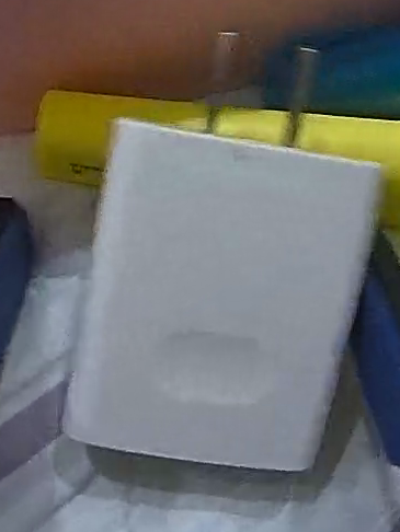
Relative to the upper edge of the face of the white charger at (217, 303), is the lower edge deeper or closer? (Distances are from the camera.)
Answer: deeper
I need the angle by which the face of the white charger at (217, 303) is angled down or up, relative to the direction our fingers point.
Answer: 21 degrees up
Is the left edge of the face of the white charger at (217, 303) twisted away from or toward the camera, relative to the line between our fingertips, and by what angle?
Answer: 1 degree toward the camera
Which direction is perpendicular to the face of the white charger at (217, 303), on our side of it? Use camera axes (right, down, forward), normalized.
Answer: [0.07, 0.23, -0.97]
